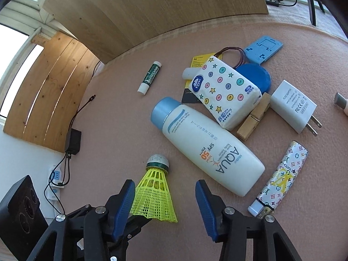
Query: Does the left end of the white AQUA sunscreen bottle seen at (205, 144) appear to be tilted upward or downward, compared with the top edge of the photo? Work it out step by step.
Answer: Ends: left (155, 106); right (253, 185)
Result: Upward.
